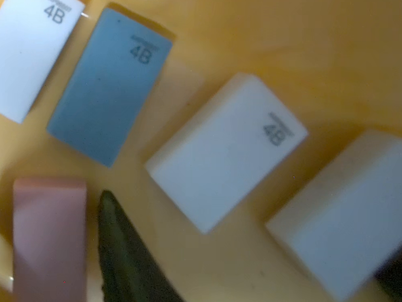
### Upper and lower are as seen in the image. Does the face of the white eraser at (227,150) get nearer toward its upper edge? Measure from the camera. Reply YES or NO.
YES

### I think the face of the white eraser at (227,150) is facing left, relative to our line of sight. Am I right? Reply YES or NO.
NO

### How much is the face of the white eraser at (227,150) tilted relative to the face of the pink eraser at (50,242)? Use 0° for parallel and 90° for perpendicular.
3 degrees.

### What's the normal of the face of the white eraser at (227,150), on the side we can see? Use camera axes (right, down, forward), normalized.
[0.39, 0.24, -0.89]

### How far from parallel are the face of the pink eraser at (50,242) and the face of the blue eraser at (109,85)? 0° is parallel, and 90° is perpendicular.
2 degrees.

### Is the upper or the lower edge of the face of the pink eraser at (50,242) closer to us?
Upper.

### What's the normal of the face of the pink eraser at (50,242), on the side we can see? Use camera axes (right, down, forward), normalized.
[0.44, 0.25, -0.86]

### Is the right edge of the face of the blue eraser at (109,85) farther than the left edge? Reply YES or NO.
YES

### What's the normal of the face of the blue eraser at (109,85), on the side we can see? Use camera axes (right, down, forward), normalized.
[0.41, 0.28, -0.87]

